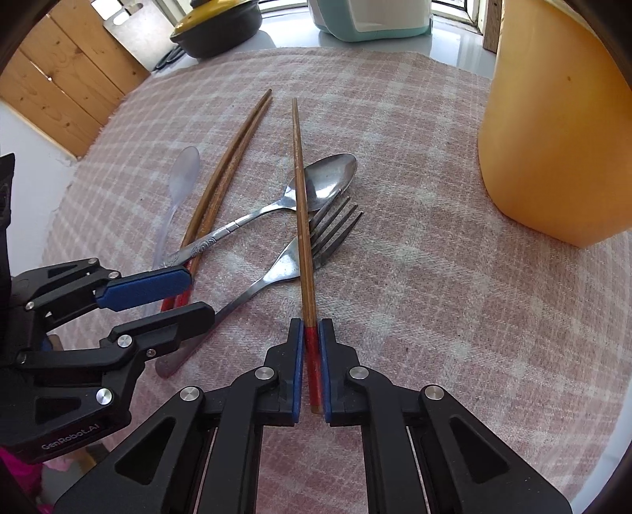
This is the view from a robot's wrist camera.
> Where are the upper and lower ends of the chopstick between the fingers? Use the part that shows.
(294, 98) and (317, 413)
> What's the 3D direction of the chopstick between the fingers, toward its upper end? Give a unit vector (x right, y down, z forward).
[-0.08, -0.94, 0.32]
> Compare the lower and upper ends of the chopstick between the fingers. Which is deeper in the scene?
The upper end.
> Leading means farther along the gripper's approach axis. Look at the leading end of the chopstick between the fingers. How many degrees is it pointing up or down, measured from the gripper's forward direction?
58° up.
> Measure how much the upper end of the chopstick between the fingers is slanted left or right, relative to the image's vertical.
4° left.
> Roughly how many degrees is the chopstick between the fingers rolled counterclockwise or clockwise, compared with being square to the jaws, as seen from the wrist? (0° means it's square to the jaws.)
5° counterclockwise.
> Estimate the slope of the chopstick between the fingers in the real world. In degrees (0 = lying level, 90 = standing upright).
2°.
